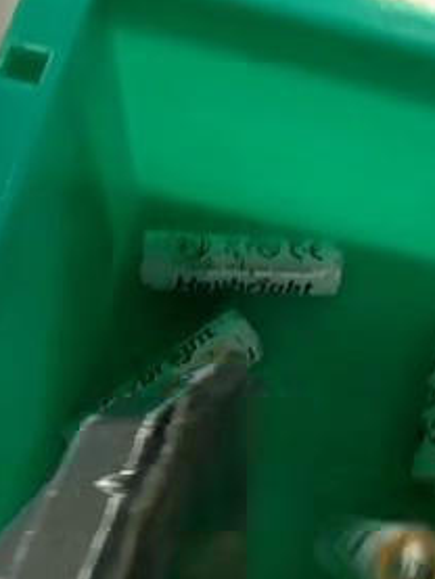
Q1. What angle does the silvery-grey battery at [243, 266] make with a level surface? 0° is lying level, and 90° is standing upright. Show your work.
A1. Ends: left [141, 261]; right [341, 270]
Axis, right to left (right, down, forward): [-1.00, -0.05, 0.06]
Up: [0.00, -0.36, -0.93]
Result: 3 degrees

